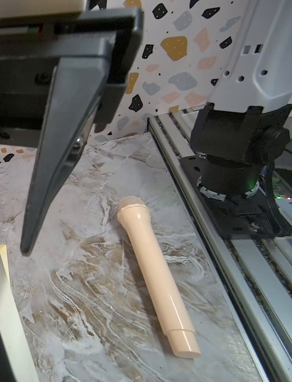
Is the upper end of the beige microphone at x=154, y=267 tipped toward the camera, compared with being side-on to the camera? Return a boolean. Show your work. Ends: upper x=127, y=196; lower x=187, y=357
Axis, lower to upper (right, down, forward): (-0.27, -0.65, 0.71)
Result: False
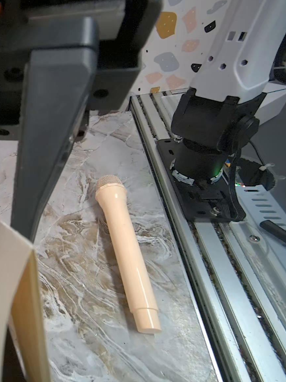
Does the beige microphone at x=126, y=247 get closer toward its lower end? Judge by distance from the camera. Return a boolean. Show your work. Ends: lower x=151, y=333; upper x=105, y=175
Axis, upper to lower (right, down, forward): (0.27, 0.73, -0.63)
Result: True
